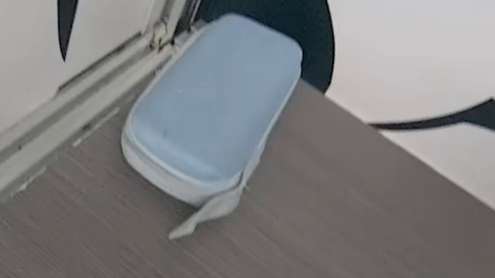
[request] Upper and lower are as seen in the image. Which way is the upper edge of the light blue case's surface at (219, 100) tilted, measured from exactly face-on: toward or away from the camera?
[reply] away from the camera
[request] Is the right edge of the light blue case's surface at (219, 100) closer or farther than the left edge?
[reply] farther
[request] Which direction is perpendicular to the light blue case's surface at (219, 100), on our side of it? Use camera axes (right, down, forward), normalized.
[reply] (0.41, -0.68, -0.61)
